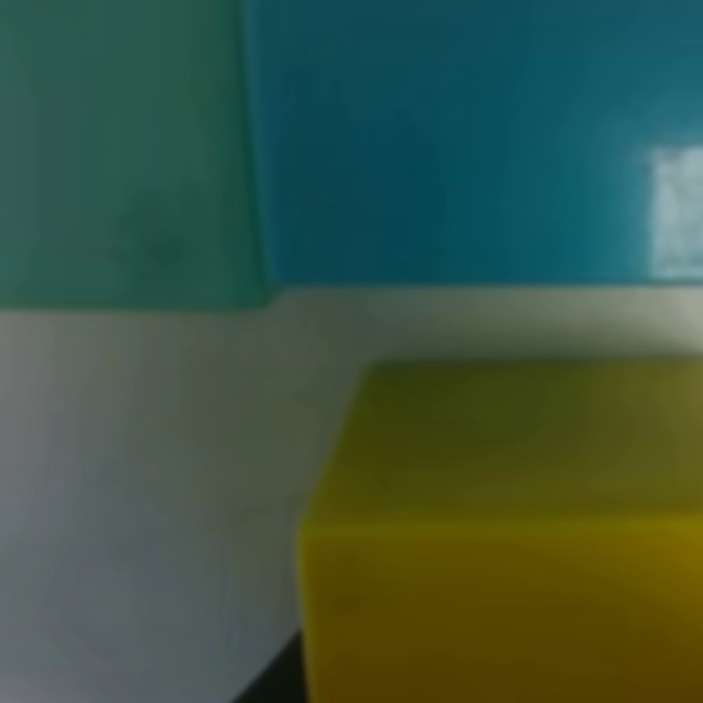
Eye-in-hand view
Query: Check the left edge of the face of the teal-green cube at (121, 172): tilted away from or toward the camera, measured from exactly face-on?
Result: Away.
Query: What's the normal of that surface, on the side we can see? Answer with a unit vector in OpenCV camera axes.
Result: x=-0.18, y=0.23, z=-0.96
